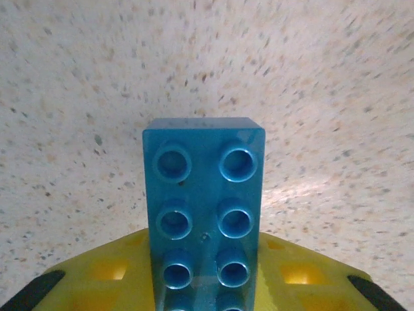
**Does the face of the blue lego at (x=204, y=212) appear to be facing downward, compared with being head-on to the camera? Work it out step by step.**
Normal (right, down, forward): (0.04, 0.29, -0.95)
Result: yes

